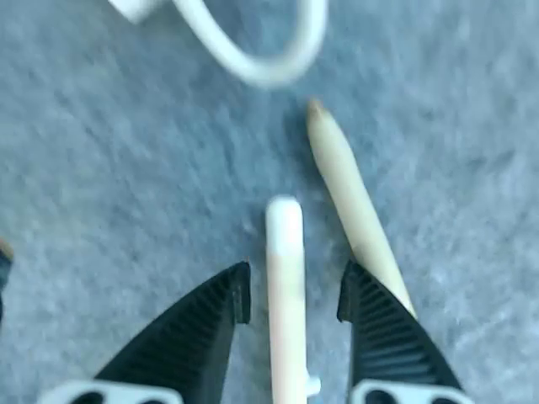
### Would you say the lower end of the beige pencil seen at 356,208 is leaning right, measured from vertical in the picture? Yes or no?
yes

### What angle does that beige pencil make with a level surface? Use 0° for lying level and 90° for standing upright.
4 degrees

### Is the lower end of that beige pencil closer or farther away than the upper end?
farther away

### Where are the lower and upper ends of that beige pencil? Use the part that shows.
406,321 and 309,101

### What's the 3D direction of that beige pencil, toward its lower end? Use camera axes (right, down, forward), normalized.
x=0.43, y=0.89, z=0.14

